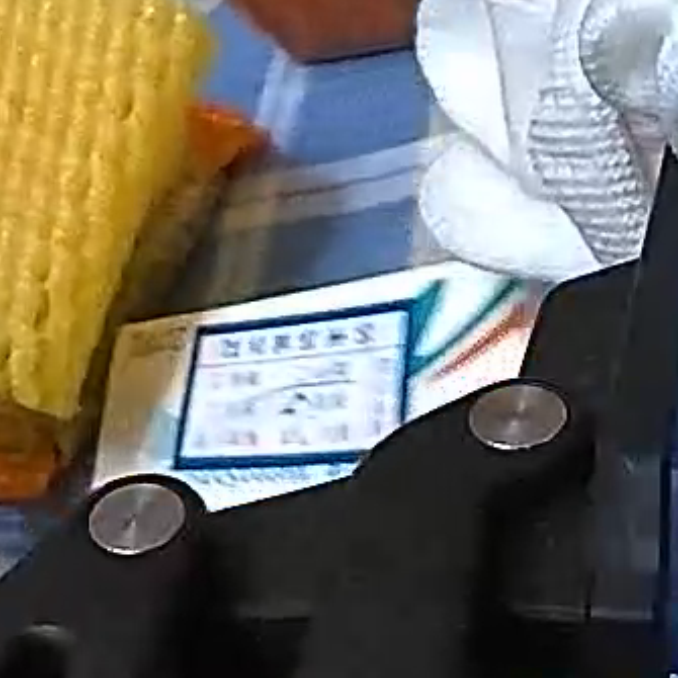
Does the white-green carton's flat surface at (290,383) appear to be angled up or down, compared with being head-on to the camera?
Up.

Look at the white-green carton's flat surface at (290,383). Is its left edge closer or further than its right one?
Further.

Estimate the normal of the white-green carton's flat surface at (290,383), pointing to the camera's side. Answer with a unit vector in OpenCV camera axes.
(-0.56, -0.41, -0.72)

